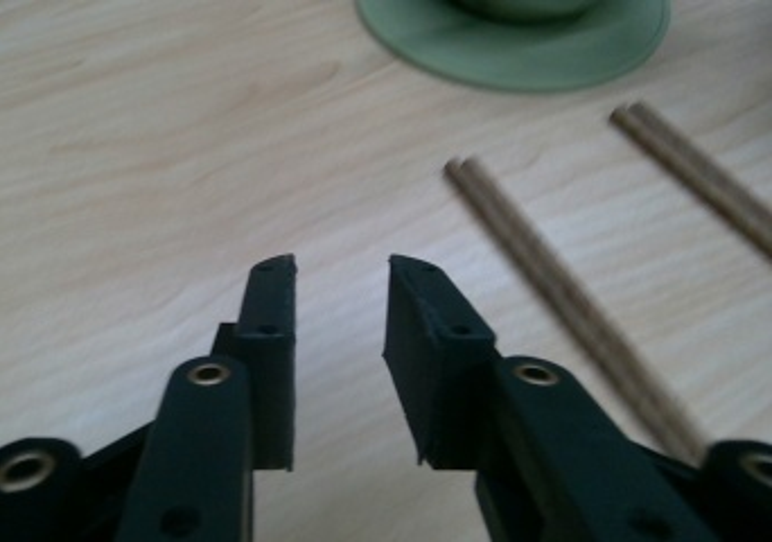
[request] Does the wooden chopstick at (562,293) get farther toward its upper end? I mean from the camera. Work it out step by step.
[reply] Ends: upper (450,161); lower (703,460)
Axis, lower to upper (right, down, forward): x=-0.50, y=-0.77, z=0.39
Result: yes
